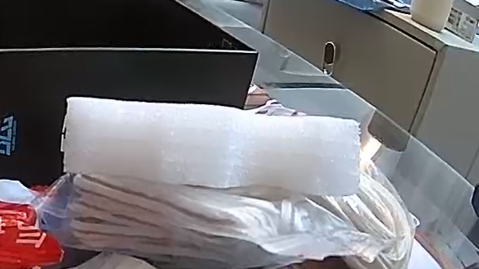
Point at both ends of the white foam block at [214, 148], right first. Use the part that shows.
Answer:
[361, 163] and [63, 134]
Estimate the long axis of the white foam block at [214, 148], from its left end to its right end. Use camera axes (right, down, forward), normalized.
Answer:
(0.94, 0.09, 0.33)
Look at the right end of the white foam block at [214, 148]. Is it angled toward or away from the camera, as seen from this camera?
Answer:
Away from the camera.
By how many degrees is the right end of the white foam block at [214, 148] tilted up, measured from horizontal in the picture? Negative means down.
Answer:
-6
